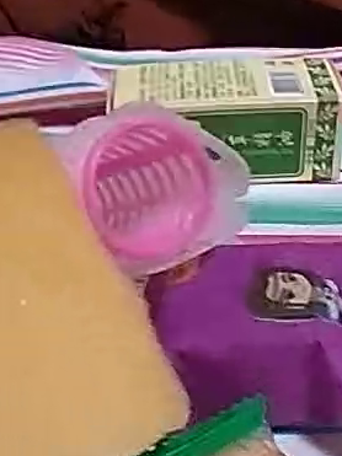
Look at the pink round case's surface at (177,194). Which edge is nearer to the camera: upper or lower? lower
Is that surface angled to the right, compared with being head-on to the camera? yes
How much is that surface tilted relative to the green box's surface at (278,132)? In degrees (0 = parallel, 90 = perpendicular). 57 degrees
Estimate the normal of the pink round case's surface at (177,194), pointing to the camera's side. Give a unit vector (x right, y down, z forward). [0.57, -0.22, -0.79]
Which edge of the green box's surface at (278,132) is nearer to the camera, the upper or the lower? upper
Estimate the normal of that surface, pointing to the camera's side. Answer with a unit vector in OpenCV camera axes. [0.03, 0.56, -0.82]
